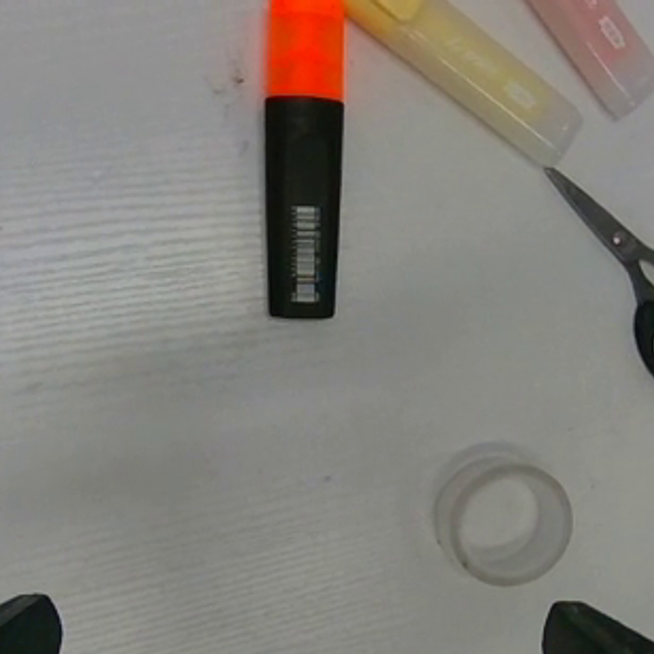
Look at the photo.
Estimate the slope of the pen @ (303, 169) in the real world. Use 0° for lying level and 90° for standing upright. 3 deg
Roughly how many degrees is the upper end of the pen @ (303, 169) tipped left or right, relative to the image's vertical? 0 deg
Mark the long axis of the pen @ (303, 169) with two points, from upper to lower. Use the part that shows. (305, 0) and (302, 317)
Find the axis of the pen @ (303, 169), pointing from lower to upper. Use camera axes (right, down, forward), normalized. x=0.02, y=-1.00, z=-0.02
